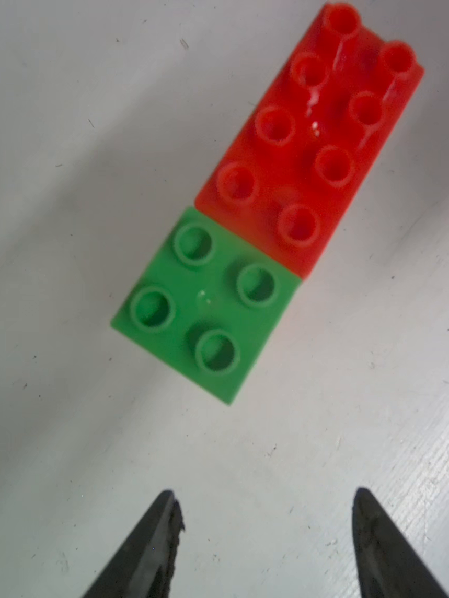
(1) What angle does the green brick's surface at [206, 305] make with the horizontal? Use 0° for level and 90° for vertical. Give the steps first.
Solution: Normal (right, down, forward): x=-0.07, y=-0.19, z=-0.98
Up: x=-0.05, y=-0.19, z=-0.98
Result: 1 degree.
